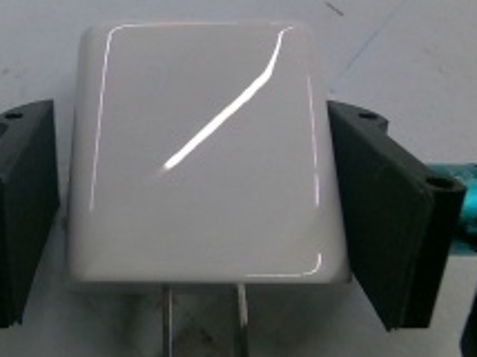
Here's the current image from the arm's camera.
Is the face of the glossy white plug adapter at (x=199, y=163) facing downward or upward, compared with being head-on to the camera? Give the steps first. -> Normal (right, down, forward): (0.17, -0.24, -0.96)
Result: Up
